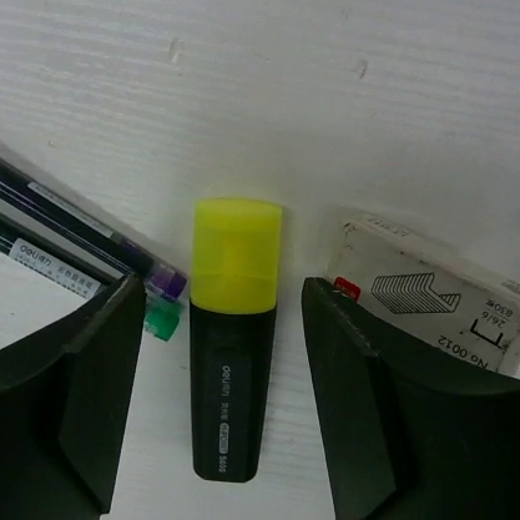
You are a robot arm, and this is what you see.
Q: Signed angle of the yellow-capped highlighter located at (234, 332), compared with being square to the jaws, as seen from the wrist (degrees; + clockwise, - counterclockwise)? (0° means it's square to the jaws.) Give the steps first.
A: Ends: upper (241, 199); lower (225, 480)
Axis, lower to upper (right, down, forward): [0.07, -0.90, -0.42]
Fingers: [-0.04, -0.81, 0.59]
Result: 3
